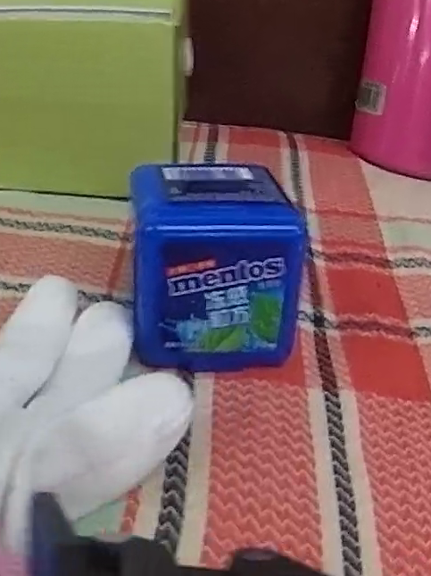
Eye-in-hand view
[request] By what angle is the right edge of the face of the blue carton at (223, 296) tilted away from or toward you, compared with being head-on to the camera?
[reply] 10 deg away
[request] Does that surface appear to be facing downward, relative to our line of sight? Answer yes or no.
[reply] Yes
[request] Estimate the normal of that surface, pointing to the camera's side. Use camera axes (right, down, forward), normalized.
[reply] x=0.15, y=0.47, z=-0.87
